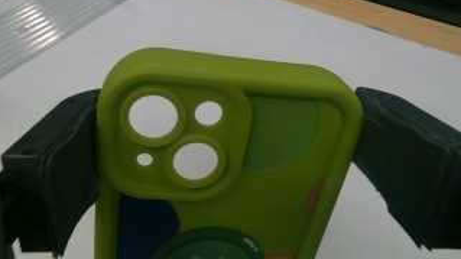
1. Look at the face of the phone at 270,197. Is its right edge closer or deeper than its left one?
Deeper
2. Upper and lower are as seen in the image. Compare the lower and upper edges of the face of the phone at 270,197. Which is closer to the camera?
Upper
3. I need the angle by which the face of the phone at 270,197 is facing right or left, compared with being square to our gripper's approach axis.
3° right
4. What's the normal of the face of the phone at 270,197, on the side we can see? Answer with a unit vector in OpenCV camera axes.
(0.15, 0.43, -0.89)
